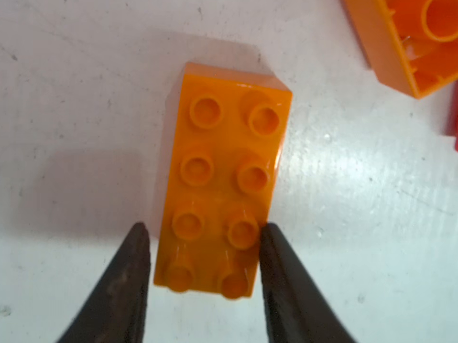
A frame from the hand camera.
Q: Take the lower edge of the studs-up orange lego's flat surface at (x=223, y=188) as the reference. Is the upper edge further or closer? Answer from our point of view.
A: Closer.
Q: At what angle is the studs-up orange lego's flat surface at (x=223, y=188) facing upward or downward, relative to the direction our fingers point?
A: Upward by 19 deg.
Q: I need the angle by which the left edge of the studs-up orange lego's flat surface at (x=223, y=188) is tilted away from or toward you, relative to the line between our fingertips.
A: Away from me by 2 deg.
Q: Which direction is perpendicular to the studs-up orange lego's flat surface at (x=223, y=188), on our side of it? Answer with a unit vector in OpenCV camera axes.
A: (0.05, 0.43, -0.90)
